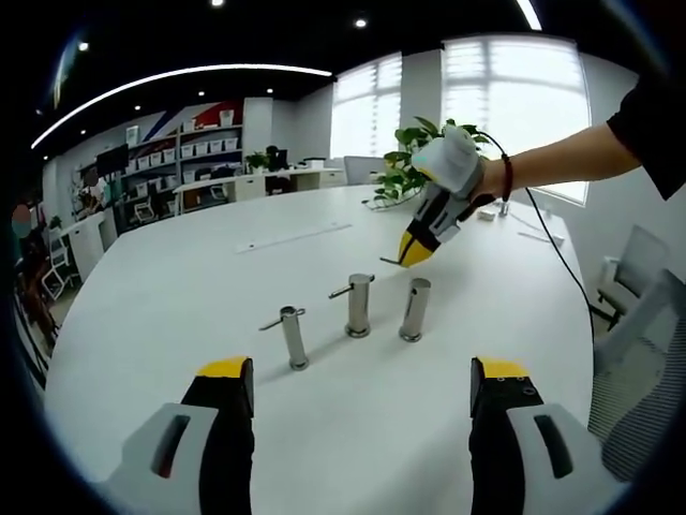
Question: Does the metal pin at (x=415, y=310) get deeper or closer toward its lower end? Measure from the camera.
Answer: Deeper.

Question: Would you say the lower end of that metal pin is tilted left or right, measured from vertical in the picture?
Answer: Left.

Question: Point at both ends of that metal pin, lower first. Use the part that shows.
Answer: (x=408, y=341) and (x=421, y=278)

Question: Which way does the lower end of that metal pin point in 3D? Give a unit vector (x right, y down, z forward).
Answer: (0.01, 0.90, 0.43)

